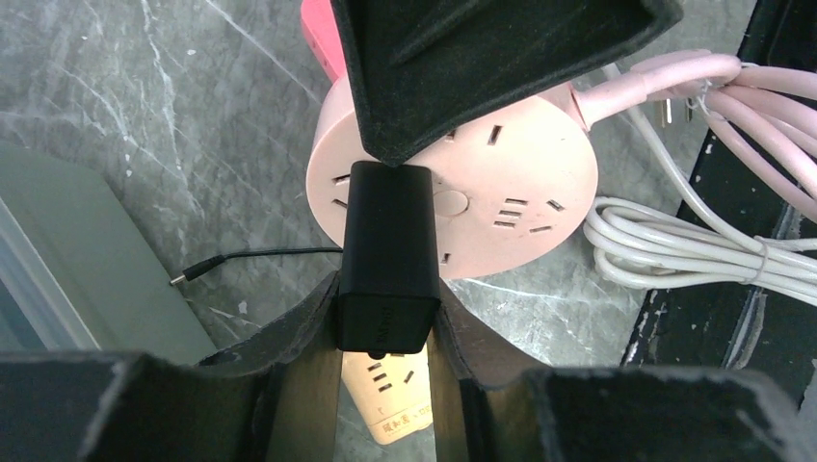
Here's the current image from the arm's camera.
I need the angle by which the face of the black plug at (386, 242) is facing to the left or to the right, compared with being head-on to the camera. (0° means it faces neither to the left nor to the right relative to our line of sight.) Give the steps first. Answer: Normal (right, down, forward): x=0.12, y=-0.60, z=-0.79
Result: Right by 5 deg.
